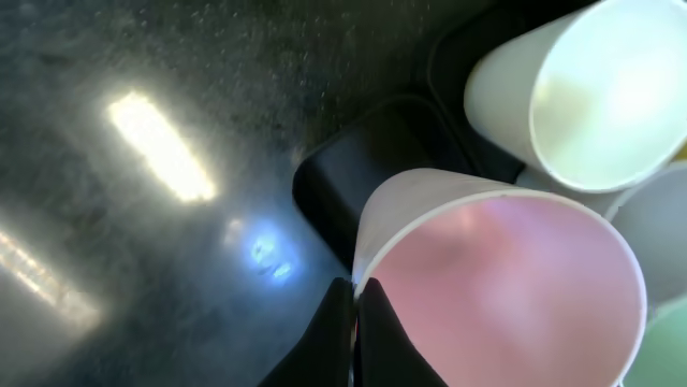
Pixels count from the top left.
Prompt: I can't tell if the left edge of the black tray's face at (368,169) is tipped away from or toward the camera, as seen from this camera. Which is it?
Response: toward

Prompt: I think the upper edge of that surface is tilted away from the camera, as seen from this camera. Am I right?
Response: no

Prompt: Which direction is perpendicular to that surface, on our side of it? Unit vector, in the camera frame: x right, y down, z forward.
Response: (0.18, 0.21, -0.96)

